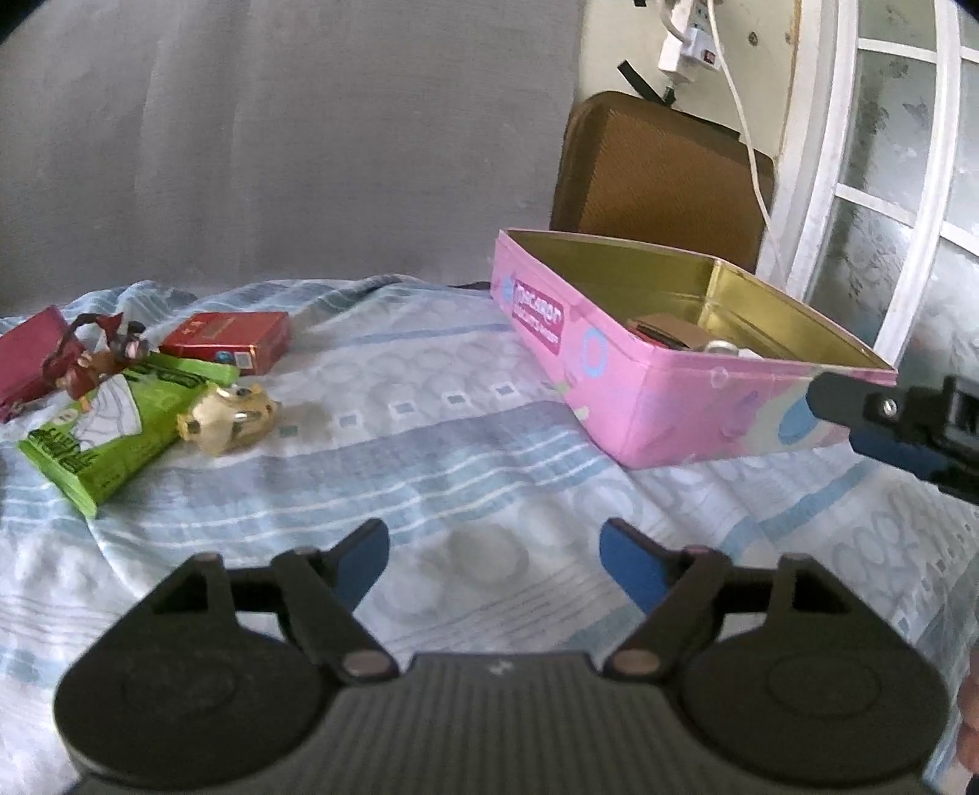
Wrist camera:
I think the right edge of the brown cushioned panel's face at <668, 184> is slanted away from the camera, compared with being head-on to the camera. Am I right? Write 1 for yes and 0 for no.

1

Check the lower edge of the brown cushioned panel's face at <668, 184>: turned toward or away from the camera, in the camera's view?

away

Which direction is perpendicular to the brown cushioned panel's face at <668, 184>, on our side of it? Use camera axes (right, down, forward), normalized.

(0.28, 0.53, -0.80)

